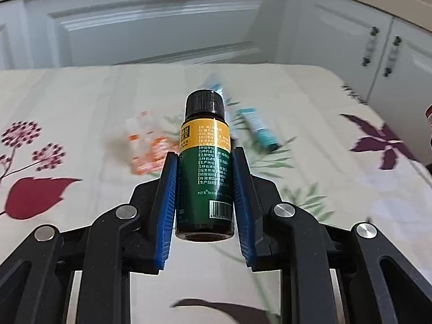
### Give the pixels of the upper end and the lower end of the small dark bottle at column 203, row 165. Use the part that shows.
column 203, row 89 and column 202, row 241

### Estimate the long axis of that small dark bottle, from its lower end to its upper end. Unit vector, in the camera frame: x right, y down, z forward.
[-0.02, -0.87, 0.48]

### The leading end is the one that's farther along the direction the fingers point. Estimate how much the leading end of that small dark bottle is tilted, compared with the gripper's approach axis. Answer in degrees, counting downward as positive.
-31

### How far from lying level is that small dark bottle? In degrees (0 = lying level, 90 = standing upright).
15°.

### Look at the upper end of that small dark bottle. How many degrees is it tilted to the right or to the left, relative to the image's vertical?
0°.

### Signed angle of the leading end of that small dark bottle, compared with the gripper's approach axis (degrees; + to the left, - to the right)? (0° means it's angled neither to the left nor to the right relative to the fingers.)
-1

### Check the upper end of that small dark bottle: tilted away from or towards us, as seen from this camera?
Away from us.

